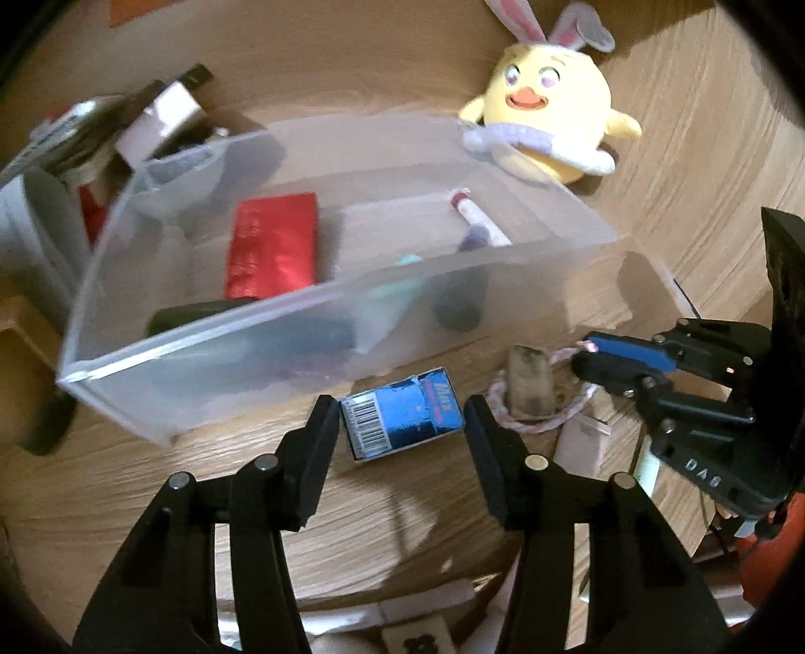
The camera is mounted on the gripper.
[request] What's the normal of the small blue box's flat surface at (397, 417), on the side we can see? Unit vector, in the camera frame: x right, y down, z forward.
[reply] (-0.09, -0.39, -0.92)
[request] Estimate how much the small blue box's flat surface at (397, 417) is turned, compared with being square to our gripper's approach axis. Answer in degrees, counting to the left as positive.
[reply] 8
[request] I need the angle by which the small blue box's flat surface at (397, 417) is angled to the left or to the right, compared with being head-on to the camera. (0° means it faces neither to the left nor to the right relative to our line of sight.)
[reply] left by 6 degrees
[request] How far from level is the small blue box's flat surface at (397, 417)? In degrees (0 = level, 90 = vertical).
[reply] 17 degrees
